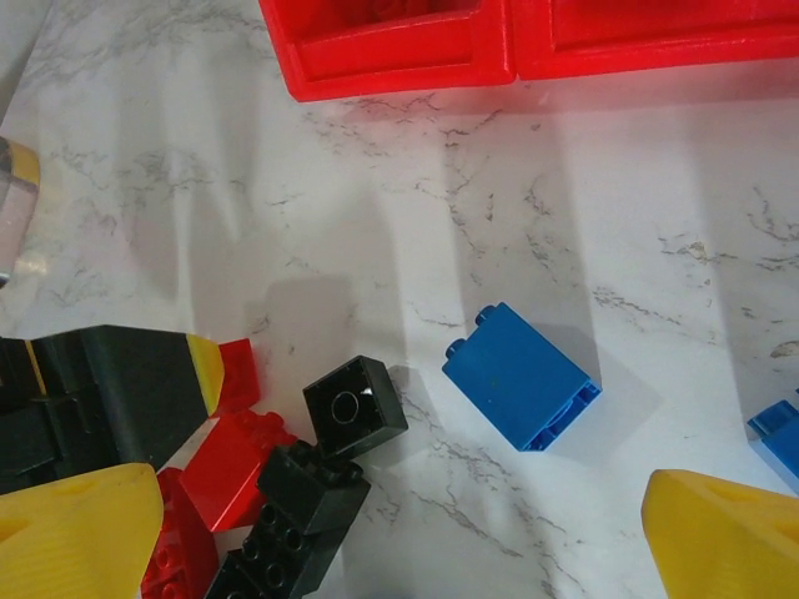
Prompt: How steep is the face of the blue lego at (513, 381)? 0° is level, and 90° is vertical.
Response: 0°

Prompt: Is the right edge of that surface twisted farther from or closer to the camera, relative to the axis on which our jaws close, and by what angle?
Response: Closer to the camera by 28°

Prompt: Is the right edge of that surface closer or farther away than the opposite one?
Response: Closer

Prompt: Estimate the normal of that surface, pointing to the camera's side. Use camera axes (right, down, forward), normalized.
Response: (-0.47, -0.27, -0.84)

